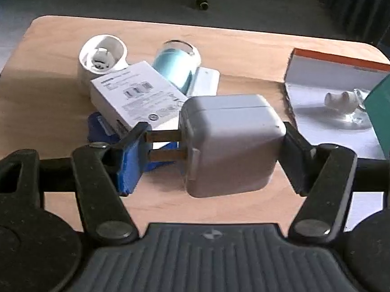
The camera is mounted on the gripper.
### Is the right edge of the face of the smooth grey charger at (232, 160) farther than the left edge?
yes

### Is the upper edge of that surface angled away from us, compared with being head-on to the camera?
no

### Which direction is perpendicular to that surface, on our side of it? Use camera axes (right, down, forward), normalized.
[0.12, 0.64, -0.76]

